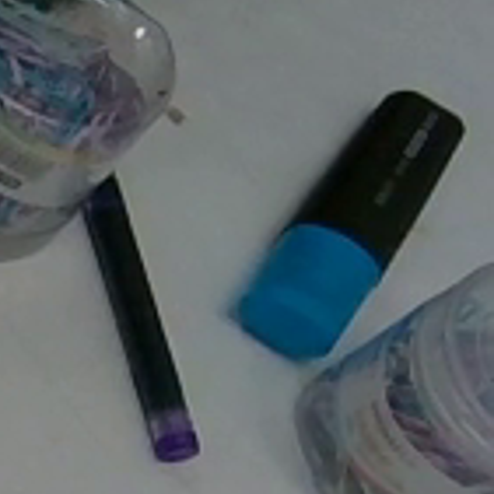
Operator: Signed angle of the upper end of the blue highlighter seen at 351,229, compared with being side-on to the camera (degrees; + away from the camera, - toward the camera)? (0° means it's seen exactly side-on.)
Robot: 52
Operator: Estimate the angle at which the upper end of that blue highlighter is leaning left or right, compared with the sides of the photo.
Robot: right by 34°
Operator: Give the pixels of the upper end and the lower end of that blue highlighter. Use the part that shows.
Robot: 440,101 and 271,348
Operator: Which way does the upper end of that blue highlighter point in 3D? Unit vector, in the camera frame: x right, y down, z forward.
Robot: x=0.33, y=-0.56, z=0.76
